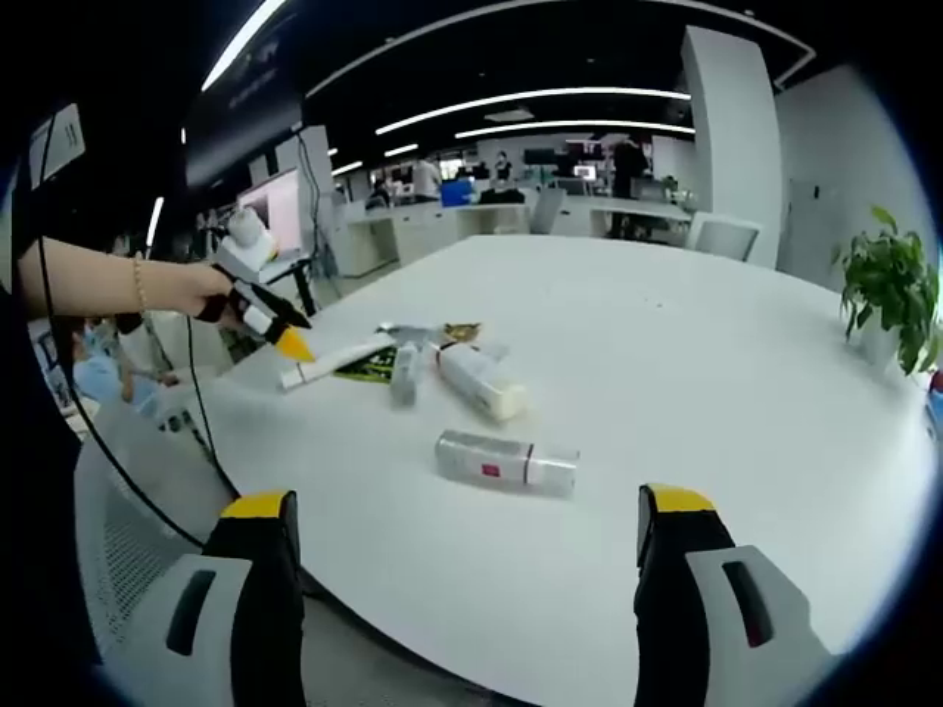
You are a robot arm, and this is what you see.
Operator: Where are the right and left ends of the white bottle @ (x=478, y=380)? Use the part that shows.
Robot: (x=518, y=414) and (x=438, y=345)
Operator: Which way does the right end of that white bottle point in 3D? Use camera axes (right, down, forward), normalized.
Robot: x=0.55, y=0.43, z=-0.71
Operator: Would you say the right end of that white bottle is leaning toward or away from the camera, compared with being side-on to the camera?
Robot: toward
